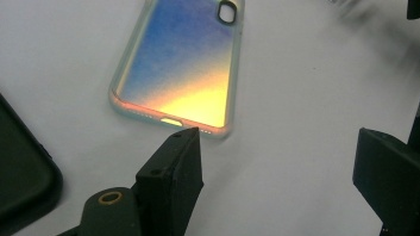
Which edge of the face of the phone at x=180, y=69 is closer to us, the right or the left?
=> The left edge
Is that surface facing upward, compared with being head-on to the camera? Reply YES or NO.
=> YES
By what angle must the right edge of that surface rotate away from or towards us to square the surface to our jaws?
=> Turn it 23° towards us
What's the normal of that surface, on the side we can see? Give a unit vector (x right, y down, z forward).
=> x=0.26, y=-0.51, z=-0.82
